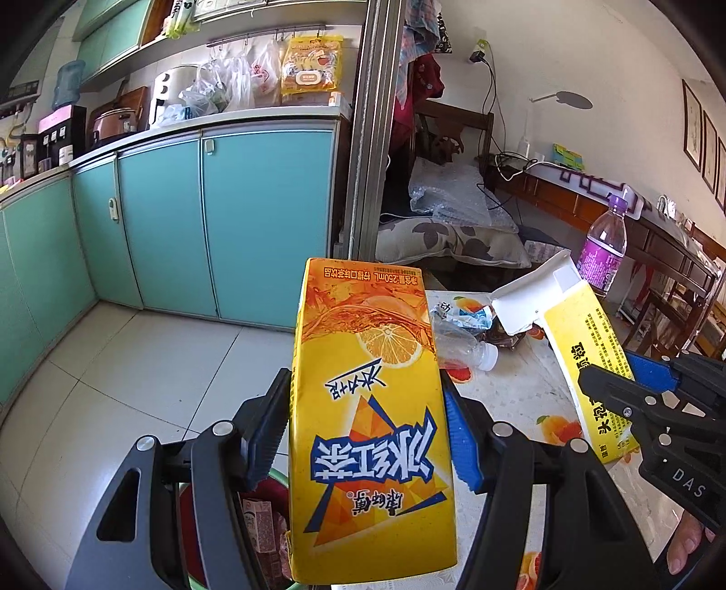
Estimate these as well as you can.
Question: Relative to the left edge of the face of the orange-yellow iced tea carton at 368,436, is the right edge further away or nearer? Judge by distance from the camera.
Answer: Further away

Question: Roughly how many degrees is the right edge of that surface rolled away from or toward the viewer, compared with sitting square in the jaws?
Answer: Away by 8°

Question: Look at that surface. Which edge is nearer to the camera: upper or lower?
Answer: Lower

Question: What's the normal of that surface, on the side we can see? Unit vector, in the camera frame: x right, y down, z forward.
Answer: (0.15, -0.64, -0.76)

